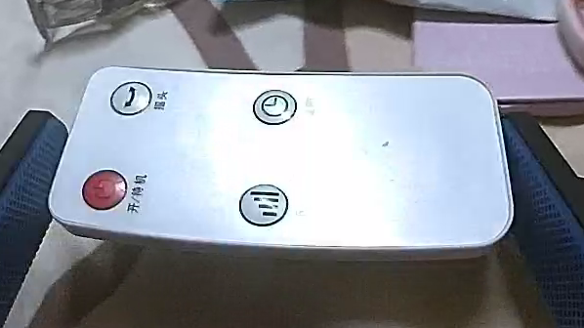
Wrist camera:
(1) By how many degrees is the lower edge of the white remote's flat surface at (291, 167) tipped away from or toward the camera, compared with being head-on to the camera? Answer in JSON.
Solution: {"direction": "toward", "degrees": 29}
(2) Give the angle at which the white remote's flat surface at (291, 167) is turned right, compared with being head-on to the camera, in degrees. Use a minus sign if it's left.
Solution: -6
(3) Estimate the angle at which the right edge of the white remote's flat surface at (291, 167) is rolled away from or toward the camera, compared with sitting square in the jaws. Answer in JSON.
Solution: {"direction": "toward", "degrees": 6}
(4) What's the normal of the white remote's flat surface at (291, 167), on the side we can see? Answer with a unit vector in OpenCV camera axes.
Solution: [-0.09, -0.49, -0.86]
